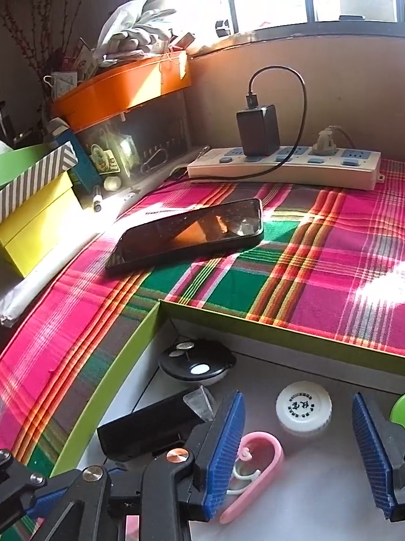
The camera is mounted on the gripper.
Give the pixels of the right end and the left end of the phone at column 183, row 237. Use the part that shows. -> column 264, row 221 and column 103, row 259
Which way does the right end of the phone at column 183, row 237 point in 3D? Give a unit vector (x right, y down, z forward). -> x=0.95, y=-0.18, z=-0.27
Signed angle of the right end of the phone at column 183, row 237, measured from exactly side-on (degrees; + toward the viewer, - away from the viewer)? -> 19
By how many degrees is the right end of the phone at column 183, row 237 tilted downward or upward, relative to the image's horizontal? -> up by 13 degrees
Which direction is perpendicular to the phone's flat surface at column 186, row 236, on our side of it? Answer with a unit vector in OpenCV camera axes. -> x=-0.31, y=-0.74, z=-0.59
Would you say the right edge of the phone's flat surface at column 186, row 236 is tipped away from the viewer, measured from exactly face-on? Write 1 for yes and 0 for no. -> 0
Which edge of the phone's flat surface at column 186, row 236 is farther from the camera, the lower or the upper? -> upper
